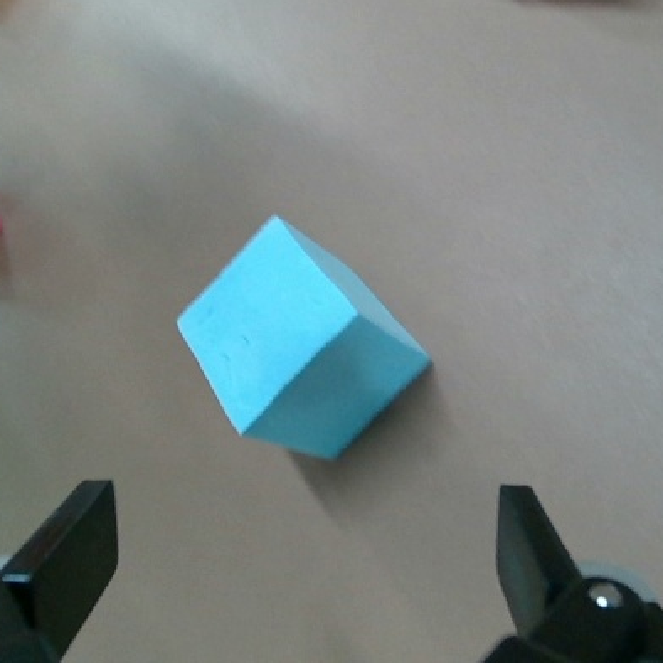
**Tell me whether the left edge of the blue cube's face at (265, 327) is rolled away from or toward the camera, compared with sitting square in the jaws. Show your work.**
Normal (right, down, forward): x=-0.51, y=-0.28, z=-0.81
Line between the fingertips: x=1.00, y=-0.01, z=-0.03
Result: away from the camera

